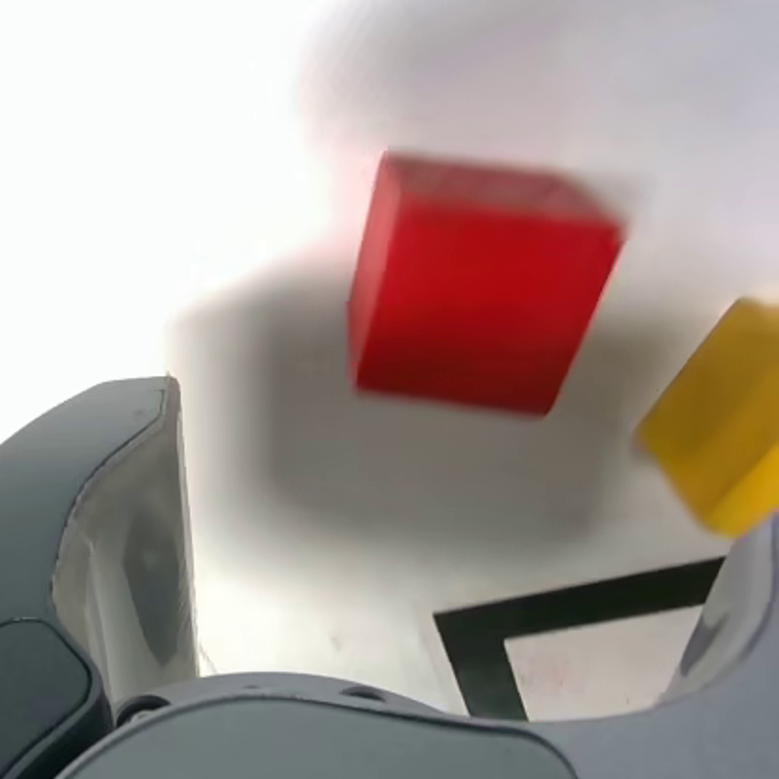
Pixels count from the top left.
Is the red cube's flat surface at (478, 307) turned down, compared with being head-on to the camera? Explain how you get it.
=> Normal (right, down, forward): x=0.09, y=0.52, z=-0.85
Result: Yes.
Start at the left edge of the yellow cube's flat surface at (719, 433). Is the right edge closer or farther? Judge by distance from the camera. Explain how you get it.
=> Normal (right, down, forward): x=-0.90, y=-0.29, z=-0.32
Result: Closer.
